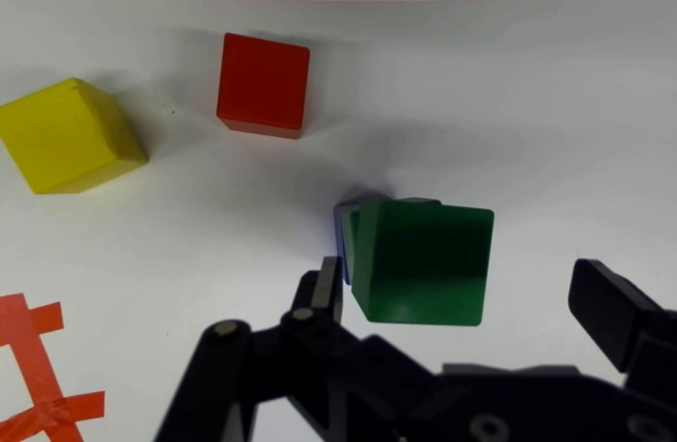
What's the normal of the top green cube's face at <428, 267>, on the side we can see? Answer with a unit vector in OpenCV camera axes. x=0.06, y=0.12, z=-0.99
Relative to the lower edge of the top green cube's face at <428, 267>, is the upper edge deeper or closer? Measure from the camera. closer
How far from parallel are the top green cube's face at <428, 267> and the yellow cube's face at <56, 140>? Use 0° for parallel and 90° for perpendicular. 3 deg
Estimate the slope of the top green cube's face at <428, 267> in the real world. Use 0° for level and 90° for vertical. 4 deg
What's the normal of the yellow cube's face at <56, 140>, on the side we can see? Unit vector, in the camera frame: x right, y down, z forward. x=0.10, y=0.08, z=-0.99
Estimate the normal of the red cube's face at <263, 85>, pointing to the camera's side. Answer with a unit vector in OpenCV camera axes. x=0.11, y=0.09, z=-0.99
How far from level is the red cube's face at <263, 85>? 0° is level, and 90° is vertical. 1 deg
